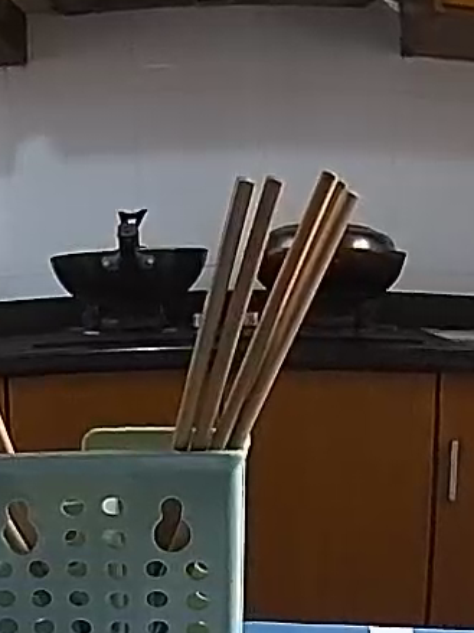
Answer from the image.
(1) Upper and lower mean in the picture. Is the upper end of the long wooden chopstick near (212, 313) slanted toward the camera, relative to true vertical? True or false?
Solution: true
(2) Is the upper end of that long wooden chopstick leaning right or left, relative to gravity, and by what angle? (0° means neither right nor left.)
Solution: right by 14 deg
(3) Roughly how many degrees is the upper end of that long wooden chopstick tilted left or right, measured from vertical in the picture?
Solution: right by 14 deg
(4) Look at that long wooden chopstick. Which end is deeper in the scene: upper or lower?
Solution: the lower end
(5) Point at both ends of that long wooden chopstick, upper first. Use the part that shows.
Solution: (247, 179) and (179, 448)
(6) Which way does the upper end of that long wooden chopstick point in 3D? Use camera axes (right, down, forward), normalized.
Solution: x=0.23, y=-0.88, z=-0.41
